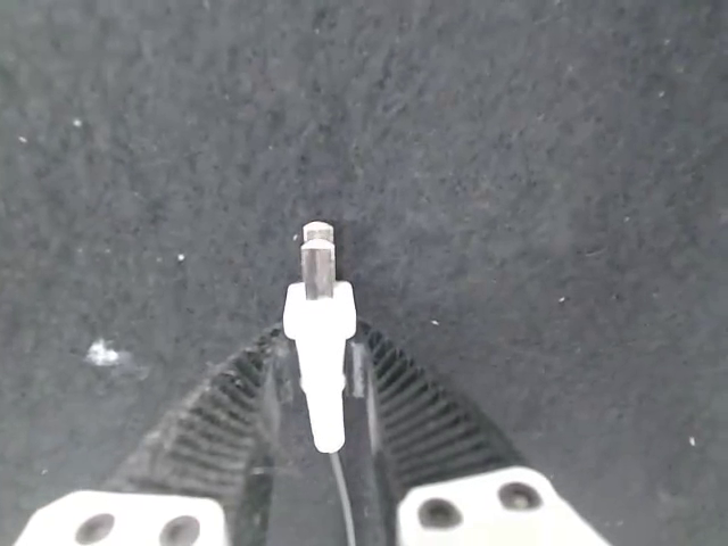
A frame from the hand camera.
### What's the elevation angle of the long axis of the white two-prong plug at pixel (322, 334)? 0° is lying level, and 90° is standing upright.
1°

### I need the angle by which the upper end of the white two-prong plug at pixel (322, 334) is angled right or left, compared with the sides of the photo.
2° left

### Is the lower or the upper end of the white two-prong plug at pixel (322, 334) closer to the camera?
The upper end

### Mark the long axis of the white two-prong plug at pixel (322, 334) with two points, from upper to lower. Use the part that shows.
(317, 222) and (327, 454)

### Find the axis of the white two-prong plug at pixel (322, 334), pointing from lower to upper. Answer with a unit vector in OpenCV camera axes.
[-0.01, -0.95, -0.33]

